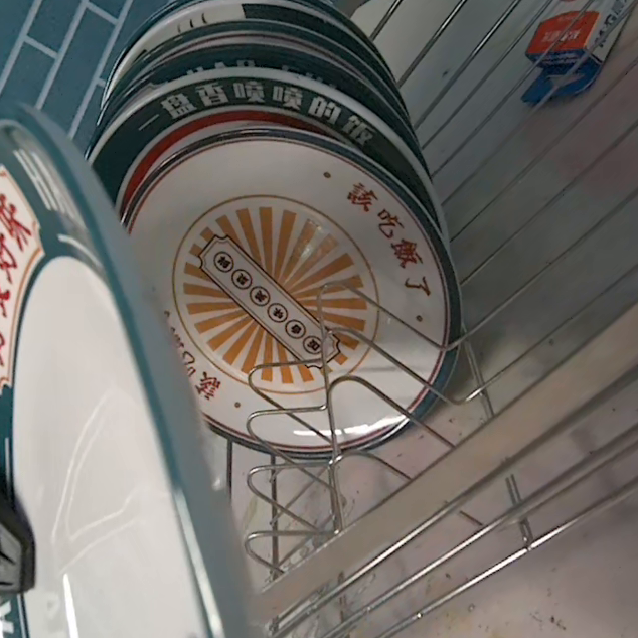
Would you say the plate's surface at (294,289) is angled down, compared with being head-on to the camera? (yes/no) Yes.
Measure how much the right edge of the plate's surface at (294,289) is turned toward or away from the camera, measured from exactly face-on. 14° toward the camera.
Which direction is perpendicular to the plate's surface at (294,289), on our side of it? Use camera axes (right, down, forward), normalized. (-0.20, 0.42, -0.88)
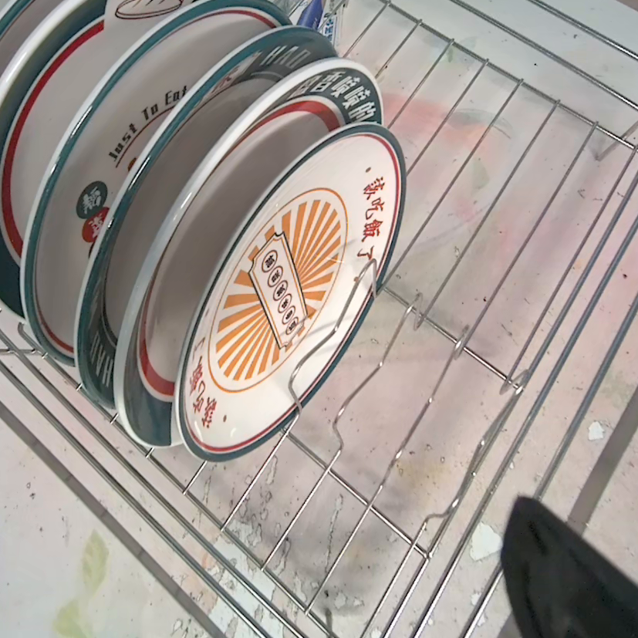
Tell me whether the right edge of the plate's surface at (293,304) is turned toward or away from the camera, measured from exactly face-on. Away from the camera.
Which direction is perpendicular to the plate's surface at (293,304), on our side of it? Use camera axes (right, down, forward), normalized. (0.76, 0.45, -0.47)
